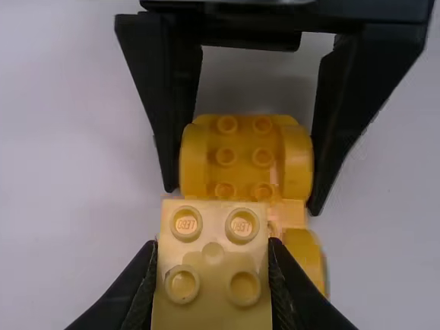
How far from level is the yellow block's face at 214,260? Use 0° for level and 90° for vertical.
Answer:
3°
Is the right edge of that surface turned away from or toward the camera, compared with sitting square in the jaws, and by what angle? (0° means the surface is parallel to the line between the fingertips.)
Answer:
Toward by 2°
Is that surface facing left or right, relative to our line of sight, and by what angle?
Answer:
0°
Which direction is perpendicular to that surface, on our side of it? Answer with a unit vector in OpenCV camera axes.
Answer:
(0.02, -0.32, -0.95)
